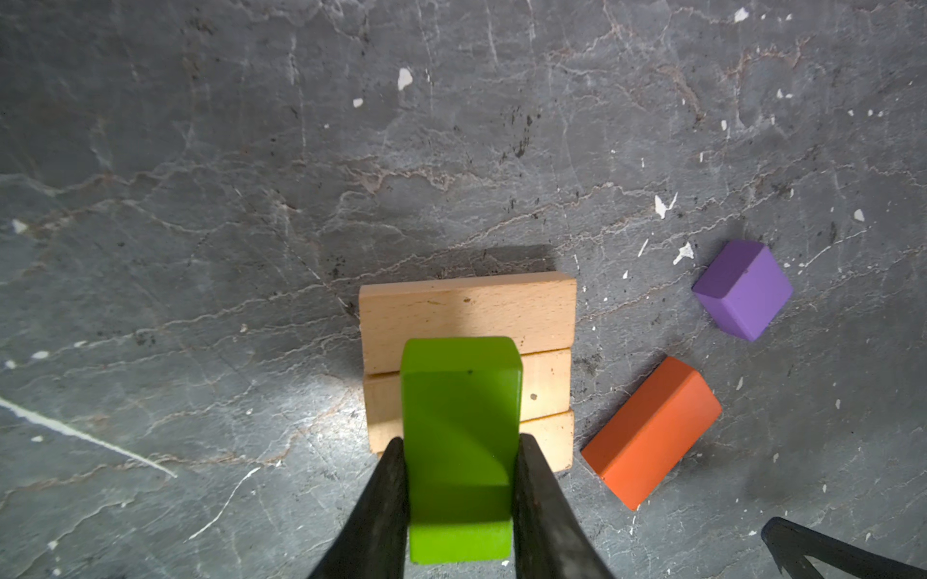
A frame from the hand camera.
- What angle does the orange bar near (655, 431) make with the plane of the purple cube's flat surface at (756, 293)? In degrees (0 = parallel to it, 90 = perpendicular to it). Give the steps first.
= Ends: upper (702, 374); lower (608, 487)
Axis, lower to upper (right, down, forward): (0.68, -0.73, 0.00)
Other normal: (0.24, 0.23, -0.94)
Result: 0 degrees
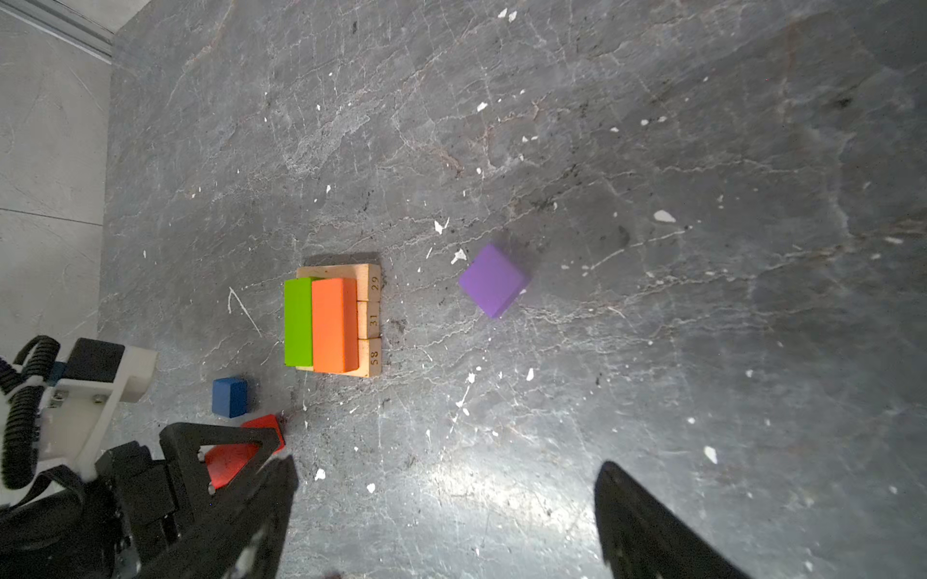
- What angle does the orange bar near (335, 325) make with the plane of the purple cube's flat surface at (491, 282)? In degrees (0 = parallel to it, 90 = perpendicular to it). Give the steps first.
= Ends: upper (336, 278); lower (335, 373)
Axis, lower to upper (right, down, forward): (-0.02, -1.00, 0.07)
Other normal: (-0.42, -0.04, -0.91)
Result: 1 degree
